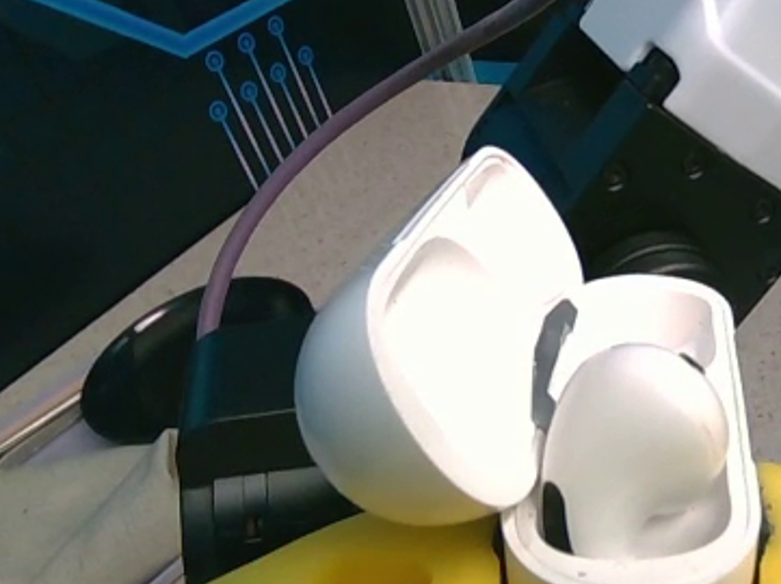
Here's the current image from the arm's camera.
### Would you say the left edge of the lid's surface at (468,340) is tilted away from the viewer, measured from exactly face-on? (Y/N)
N

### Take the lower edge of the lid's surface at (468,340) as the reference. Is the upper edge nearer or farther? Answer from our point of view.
Farther.

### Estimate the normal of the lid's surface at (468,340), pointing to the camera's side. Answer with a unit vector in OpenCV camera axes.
(0.58, -0.36, -0.73)

